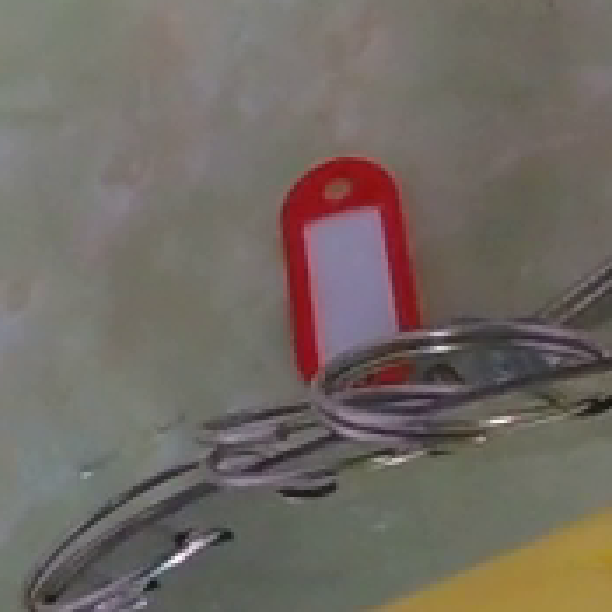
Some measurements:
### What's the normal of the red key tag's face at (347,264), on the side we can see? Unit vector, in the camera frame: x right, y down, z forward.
[-0.24, -0.45, -0.86]

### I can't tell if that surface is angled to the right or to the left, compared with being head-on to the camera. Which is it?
To the left.

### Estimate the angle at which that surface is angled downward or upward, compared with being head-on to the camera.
Upward by 29°.

